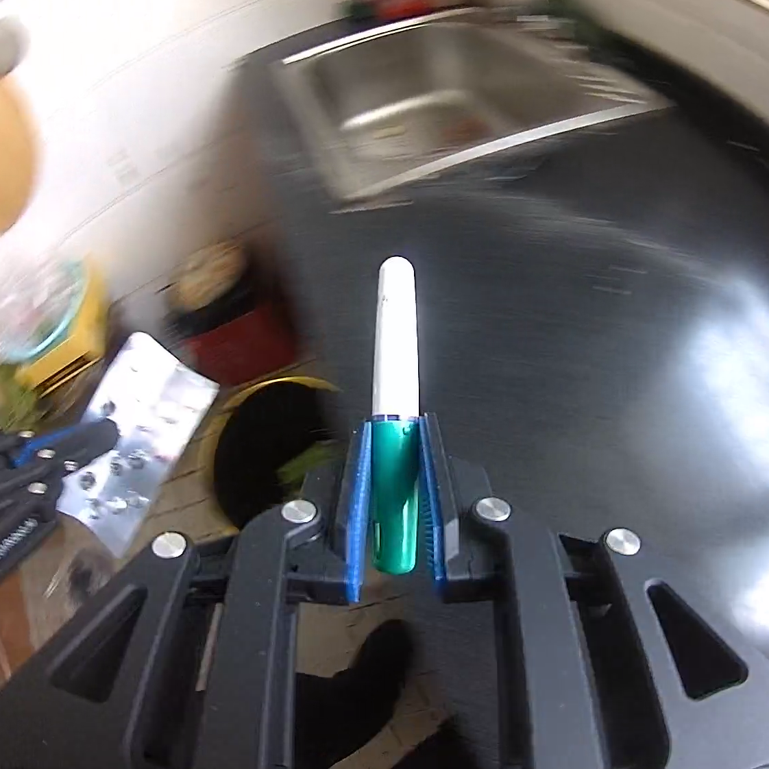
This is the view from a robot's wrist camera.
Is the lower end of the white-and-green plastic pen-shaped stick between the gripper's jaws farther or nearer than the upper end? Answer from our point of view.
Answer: nearer
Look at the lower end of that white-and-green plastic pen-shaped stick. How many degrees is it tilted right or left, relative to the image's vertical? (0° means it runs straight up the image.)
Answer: 1 degree left
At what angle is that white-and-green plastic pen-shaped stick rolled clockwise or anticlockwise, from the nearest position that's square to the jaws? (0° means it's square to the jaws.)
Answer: 1 degree clockwise
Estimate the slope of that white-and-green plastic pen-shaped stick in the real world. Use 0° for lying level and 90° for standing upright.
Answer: 6 degrees
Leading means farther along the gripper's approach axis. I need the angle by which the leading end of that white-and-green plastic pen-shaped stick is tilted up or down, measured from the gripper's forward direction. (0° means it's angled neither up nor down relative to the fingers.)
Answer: 49 degrees up
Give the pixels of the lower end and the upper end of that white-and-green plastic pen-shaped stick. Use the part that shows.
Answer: (393, 573) and (398, 257)
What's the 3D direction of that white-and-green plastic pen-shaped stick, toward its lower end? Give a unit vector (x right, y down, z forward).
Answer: (-0.02, 0.95, -0.31)
